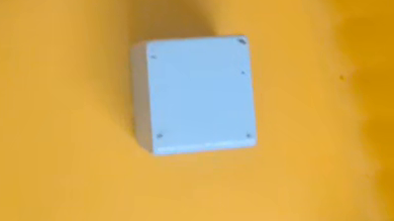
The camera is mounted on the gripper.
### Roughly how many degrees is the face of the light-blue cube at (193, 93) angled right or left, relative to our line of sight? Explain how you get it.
Normal (right, down, forward): x=0.22, y=0.07, z=-0.97
Result: Right by 12°

